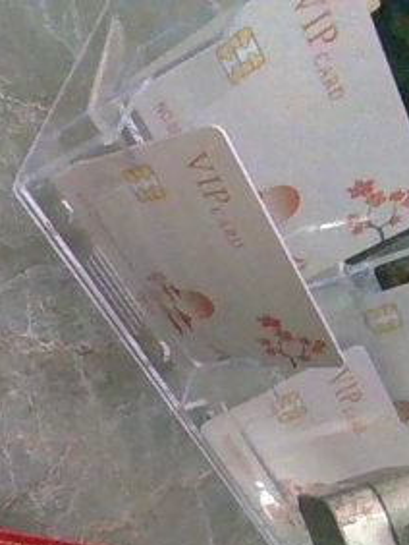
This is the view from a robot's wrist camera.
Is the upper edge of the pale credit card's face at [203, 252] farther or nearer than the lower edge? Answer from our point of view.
Nearer.
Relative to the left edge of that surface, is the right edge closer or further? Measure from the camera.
Closer.
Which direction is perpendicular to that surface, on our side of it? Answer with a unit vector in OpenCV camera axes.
(-0.37, 0.70, -0.61)
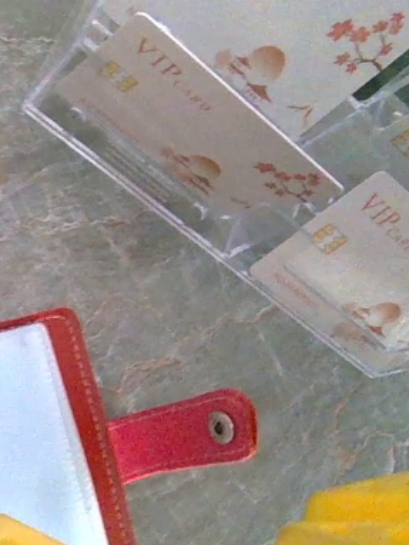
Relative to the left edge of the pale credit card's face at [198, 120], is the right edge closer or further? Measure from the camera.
Closer.
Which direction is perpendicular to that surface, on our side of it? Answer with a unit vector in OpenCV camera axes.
(-0.39, 0.84, -0.38)
